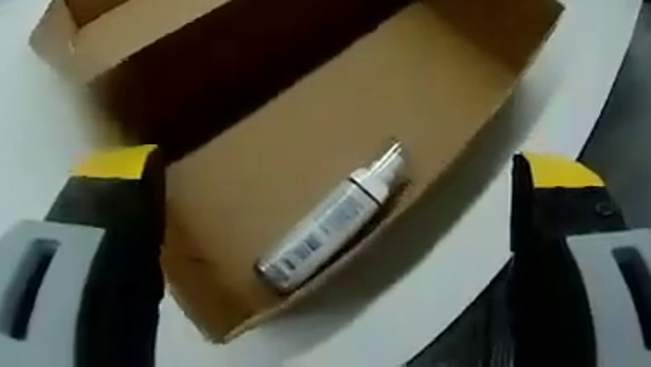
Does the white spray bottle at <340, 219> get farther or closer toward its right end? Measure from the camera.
farther
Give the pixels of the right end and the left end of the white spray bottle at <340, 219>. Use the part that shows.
<407, 148> and <268, 283>
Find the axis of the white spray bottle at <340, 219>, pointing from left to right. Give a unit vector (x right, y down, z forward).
(0.69, -0.68, 0.26)
